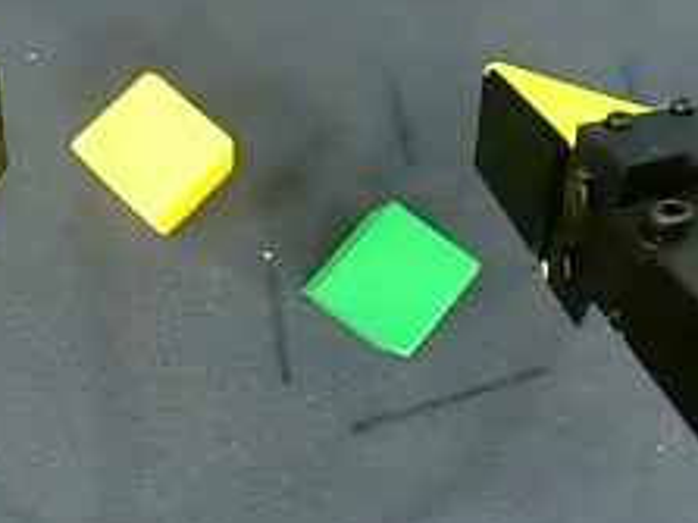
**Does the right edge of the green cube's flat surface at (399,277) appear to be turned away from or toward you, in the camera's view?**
Away

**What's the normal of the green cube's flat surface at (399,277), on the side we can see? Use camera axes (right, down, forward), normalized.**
x=0.14, y=-0.05, z=-0.99

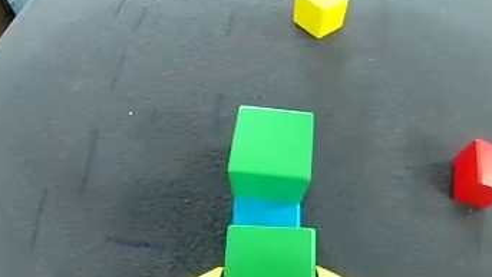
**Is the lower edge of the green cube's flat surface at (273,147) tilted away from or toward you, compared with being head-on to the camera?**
Toward

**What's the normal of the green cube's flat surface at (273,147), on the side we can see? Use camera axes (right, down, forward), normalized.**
x=-0.05, y=-0.50, z=-0.86

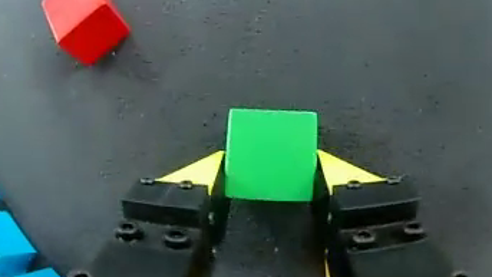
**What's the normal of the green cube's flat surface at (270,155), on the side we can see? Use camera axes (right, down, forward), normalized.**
x=-0.10, y=-0.04, z=-0.99

